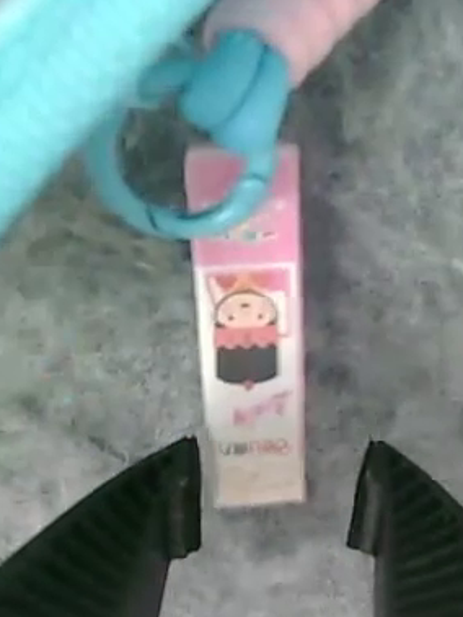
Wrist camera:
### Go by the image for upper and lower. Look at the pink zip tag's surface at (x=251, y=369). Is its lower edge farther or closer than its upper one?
farther

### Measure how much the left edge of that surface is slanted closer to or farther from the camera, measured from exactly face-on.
3° closer to the camera

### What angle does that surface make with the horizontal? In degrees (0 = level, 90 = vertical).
0°

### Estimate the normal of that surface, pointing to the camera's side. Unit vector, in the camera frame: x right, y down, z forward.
[0.03, 0.21, -0.98]

